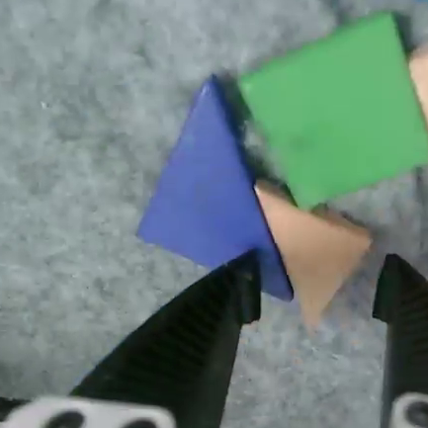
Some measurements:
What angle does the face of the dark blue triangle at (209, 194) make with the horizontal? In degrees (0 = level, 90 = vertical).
2°
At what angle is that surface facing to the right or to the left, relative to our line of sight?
13° left
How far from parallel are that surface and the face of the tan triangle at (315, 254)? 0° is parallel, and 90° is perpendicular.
1°
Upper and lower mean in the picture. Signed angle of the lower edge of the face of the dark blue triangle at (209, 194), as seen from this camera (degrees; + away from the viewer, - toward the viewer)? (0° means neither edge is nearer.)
29
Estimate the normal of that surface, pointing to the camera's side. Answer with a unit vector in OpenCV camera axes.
x=-0.19, y=0.52, z=-0.84
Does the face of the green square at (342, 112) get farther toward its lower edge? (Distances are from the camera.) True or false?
true
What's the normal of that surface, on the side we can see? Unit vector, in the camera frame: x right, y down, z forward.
x=-0.16, y=0.51, z=-0.84
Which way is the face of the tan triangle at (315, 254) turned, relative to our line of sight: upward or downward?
down
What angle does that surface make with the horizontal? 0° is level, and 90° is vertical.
2°
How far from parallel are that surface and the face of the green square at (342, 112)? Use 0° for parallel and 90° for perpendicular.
1°
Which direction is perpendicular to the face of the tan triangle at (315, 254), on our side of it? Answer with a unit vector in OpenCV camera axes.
x=-0.17, y=0.52, z=-0.83
